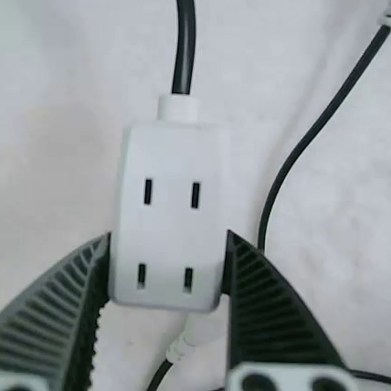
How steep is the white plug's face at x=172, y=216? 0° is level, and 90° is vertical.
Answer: 11 degrees
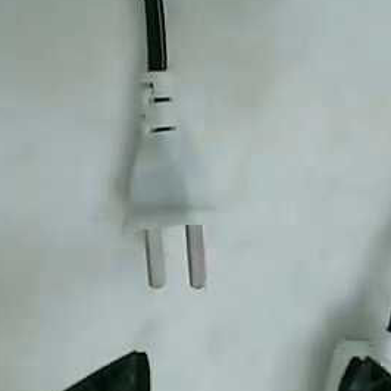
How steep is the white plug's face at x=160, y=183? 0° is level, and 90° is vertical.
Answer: 1 degree
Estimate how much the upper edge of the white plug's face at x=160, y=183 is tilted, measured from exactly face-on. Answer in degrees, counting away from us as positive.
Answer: -14
